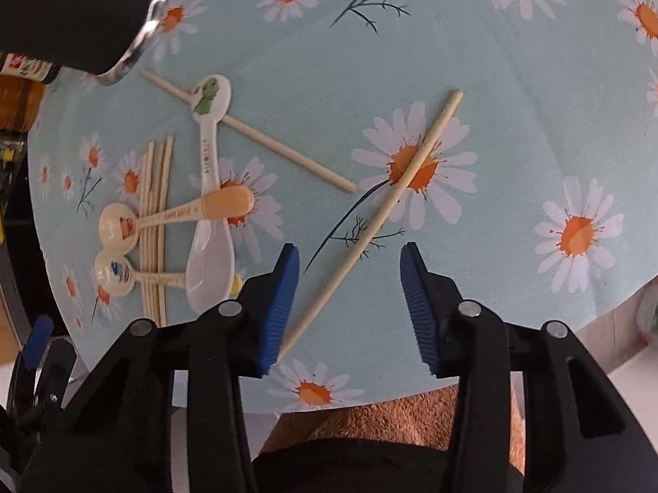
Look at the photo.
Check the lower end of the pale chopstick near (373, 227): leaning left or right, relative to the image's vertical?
Left
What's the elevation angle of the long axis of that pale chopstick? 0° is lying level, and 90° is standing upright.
1 degree
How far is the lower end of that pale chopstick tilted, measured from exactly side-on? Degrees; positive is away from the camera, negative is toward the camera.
19
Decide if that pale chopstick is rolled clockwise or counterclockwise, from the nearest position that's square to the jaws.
Clockwise
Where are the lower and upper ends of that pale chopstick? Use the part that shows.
(277, 357) and (461, 91)
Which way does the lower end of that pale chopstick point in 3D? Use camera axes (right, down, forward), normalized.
(-0.52, 0.77, 0.37)
